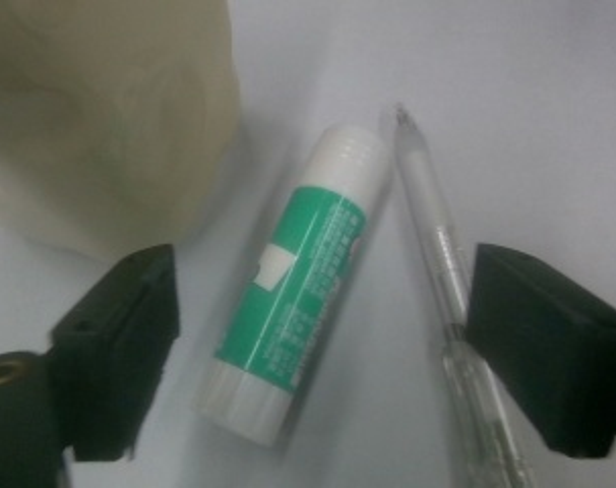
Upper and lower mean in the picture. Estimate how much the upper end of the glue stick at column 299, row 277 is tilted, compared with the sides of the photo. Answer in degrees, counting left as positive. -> -23
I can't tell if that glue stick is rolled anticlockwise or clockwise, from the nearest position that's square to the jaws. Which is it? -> Clockwise
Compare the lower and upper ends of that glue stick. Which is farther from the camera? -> The upper end
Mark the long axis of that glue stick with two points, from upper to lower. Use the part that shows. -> column 362, row 129 and column 233, row 430
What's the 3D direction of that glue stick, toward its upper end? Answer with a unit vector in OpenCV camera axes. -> [0.37, -0.86, 0.35]
